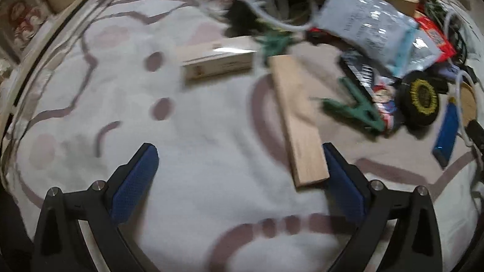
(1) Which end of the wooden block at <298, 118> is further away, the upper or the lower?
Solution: The upper end
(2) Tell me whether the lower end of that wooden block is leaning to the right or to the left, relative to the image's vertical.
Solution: To the right
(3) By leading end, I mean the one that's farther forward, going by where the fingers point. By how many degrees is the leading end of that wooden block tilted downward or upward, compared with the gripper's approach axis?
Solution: 38 degrees upward
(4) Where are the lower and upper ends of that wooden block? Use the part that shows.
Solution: <312, 183> and <280, 54>
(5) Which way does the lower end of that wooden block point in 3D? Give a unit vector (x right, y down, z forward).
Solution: [0.08, 0.92, -0.39]
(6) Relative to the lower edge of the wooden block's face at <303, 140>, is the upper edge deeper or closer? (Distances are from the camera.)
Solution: Deeper
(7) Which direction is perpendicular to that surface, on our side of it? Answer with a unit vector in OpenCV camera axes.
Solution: [-0.10, -0.40, -0.91]
